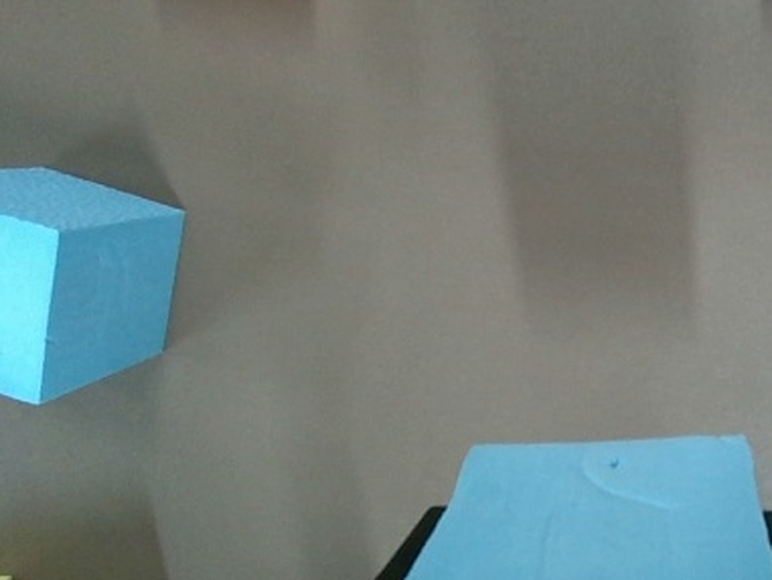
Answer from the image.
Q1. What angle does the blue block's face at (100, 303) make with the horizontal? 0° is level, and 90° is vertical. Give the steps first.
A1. Normal (right, down, forward): [0.89, 0.29, -0.34]
Up: [-0.39, 0.21, -0.90]
Result: 89 degrees.

